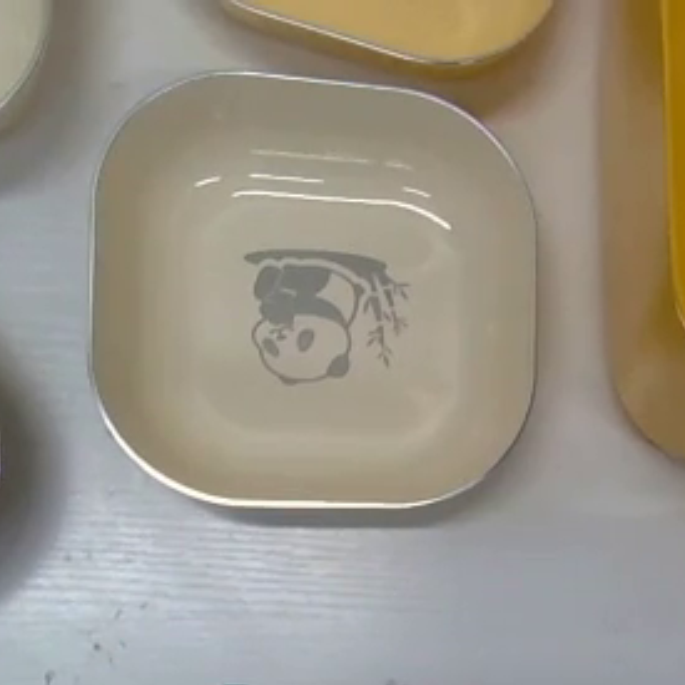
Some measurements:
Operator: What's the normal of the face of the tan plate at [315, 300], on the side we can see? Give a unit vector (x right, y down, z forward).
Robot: x=-0.01, y=-0.28, z=-0.96
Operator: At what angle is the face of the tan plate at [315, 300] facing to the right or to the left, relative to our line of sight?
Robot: Left by 2°.
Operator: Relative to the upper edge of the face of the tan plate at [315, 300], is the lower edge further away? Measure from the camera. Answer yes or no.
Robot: No.
